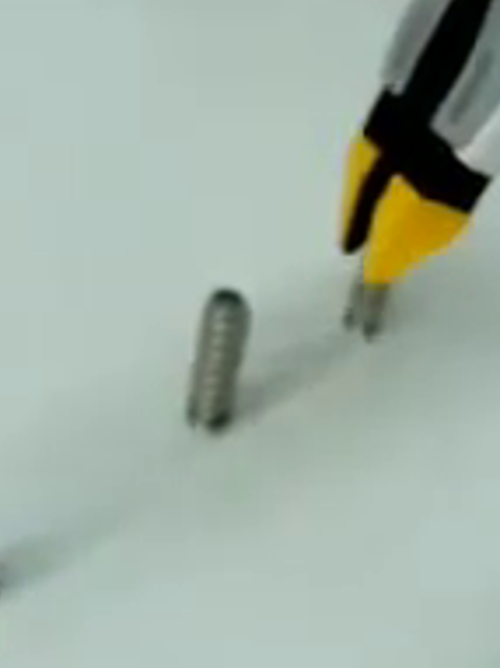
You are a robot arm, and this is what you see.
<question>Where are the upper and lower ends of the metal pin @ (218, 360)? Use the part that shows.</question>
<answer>(230, 291) and (206, 429)</answer>
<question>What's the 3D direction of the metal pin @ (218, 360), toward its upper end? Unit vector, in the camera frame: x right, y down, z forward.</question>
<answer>[0.15, -0.74, -0.65]</answer>
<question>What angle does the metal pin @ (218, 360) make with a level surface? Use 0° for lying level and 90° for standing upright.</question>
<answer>88°</answer>
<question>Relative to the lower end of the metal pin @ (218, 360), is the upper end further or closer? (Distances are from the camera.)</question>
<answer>closer</answer>
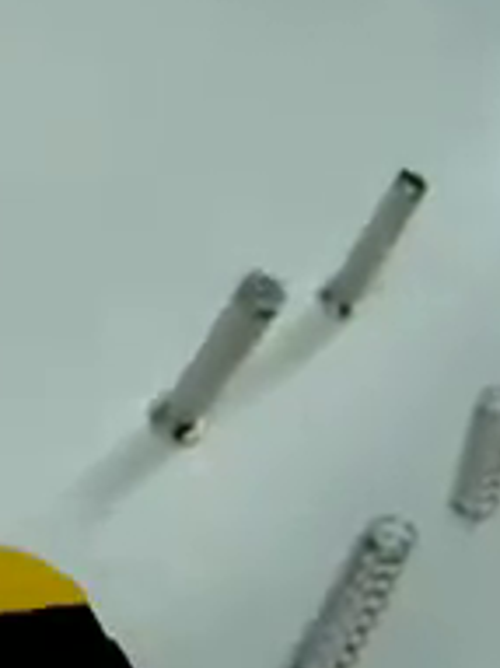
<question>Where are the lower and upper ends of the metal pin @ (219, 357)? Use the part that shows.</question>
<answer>(163, 435) and (271, 277)</answer>
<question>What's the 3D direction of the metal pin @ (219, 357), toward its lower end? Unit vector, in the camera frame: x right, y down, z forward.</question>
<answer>[-0.43, 0.60, 0.67]</answer>
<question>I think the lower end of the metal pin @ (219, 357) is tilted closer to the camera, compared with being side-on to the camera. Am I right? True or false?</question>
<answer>false</answer>
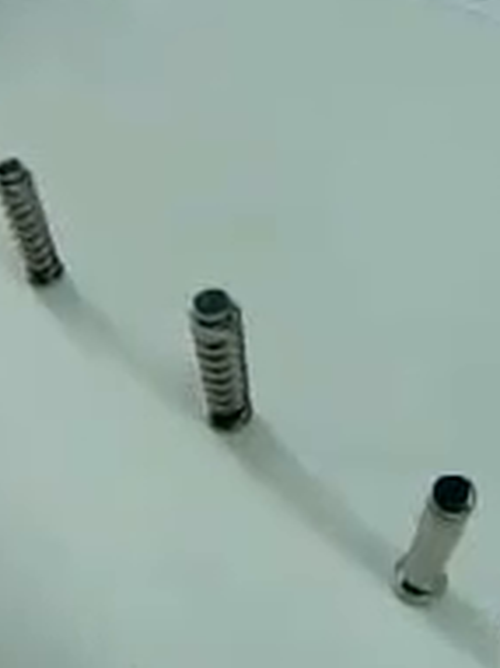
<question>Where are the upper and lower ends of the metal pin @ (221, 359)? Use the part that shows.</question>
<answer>(211, 290) and (232, 429)</answer>
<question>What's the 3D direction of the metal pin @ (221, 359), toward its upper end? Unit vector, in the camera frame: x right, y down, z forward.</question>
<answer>[-0.06, -0.63, -0.77]</answer>
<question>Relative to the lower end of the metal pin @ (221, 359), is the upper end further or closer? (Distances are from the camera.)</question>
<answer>closer</answer>
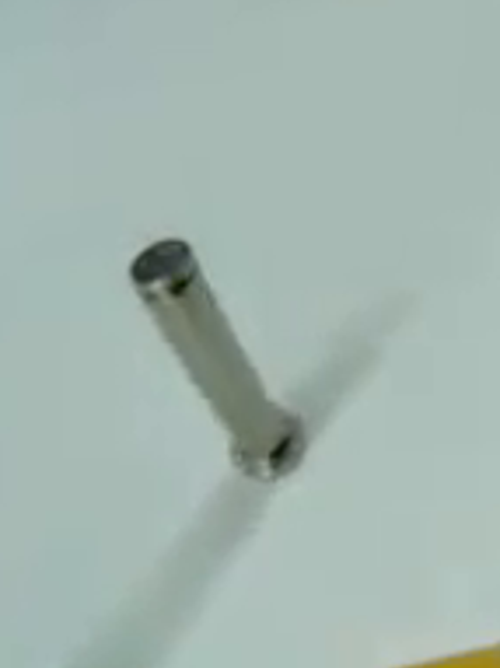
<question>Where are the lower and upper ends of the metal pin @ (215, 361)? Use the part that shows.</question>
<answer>(288, 471) and (148, 247)</answer>
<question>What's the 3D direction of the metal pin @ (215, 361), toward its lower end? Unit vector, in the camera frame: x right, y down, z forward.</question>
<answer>[0.34, 0.61, 0.71]</answer>
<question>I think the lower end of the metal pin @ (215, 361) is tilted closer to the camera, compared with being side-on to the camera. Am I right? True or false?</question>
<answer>false</answer>
